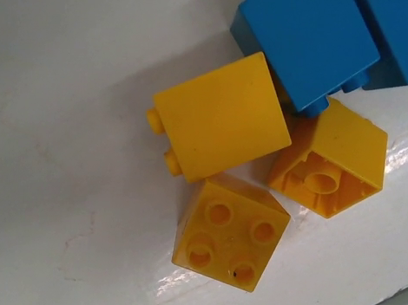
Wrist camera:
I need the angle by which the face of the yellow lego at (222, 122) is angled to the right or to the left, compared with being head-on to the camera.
3 degrees right
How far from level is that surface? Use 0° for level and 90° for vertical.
1 degree
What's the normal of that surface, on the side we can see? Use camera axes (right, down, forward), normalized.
x=0.00, y=0.11, z=-0.99
